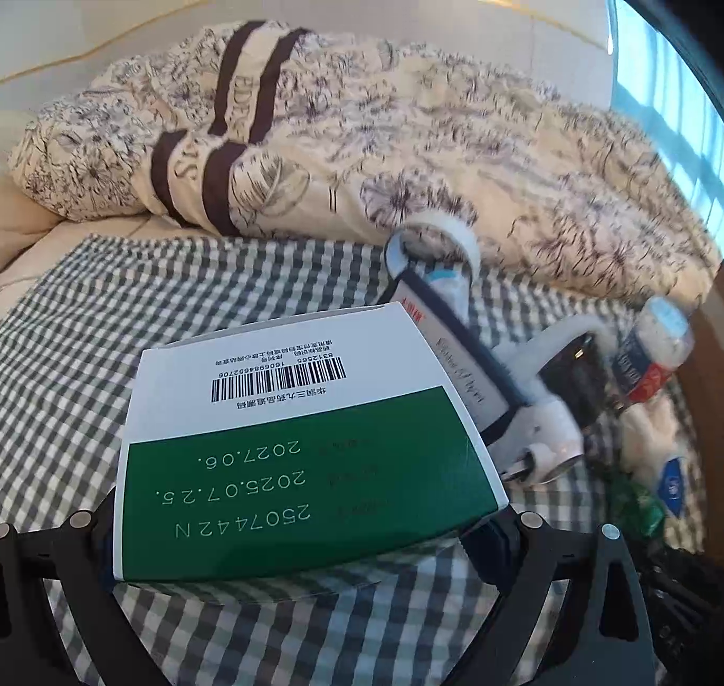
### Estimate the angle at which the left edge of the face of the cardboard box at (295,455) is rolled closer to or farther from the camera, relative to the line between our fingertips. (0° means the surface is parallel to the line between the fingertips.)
Farther by 6°

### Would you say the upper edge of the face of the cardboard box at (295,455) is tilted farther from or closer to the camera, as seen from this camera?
Farther

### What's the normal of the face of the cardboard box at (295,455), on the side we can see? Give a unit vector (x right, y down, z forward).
[0.04, -0.68, -0.73]

